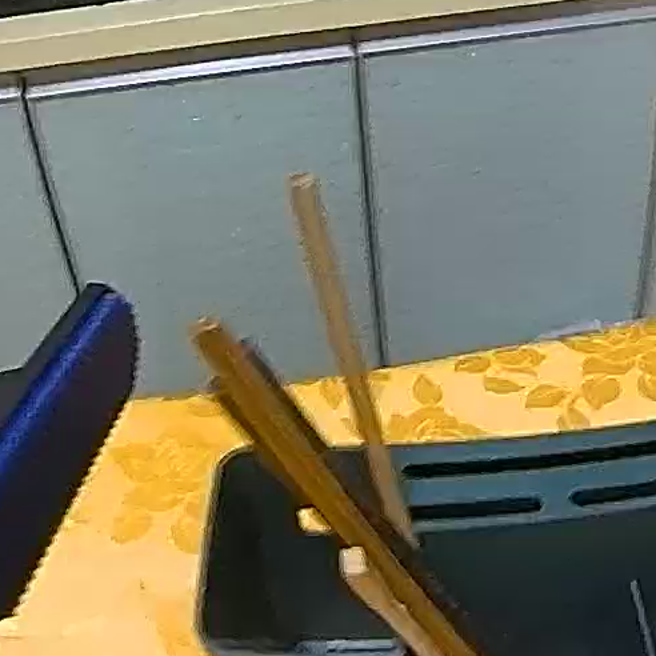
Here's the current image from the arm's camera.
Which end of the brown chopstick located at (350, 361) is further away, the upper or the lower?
lower
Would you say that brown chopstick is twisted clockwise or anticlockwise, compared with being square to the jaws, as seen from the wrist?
anticlockwise
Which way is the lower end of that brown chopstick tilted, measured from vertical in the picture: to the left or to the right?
right
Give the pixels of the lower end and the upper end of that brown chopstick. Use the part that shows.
(407, 545) and (298, 173)
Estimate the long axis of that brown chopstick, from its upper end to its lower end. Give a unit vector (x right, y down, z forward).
x=0.24, y=0.86, z=0.44
